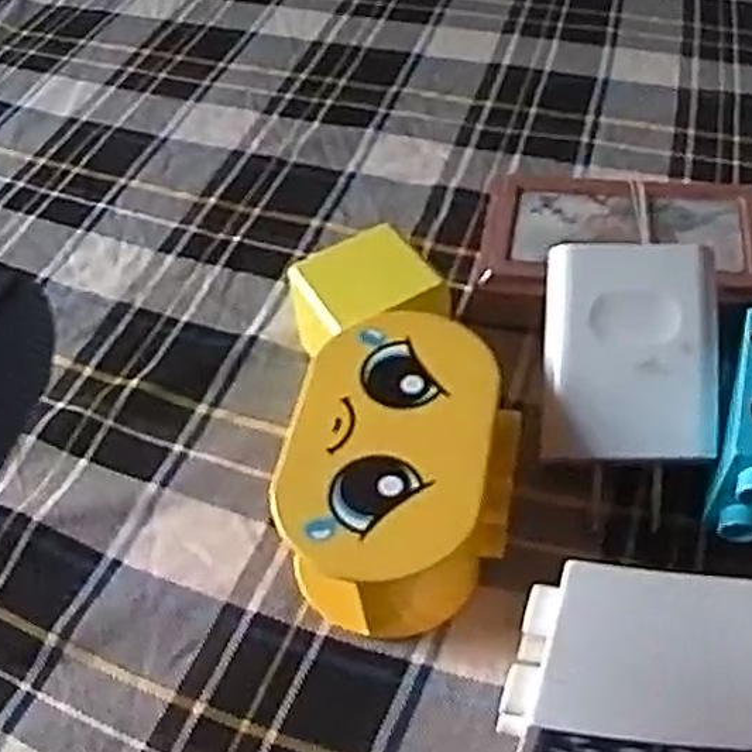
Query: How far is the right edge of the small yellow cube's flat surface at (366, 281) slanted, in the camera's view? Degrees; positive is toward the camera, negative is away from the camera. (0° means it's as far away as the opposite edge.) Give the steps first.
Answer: Normal (right, down, forward): x=-0.09, y=-0.59, z=-0.80
Result: 8
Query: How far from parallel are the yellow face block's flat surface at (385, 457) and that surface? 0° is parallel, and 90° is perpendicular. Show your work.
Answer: Normal (right, down, forward): x=-0.08, y=-0.59, z=-0.80
Other normal: x=-0.09, y=-0.59, z=-0.80
Result: 1°
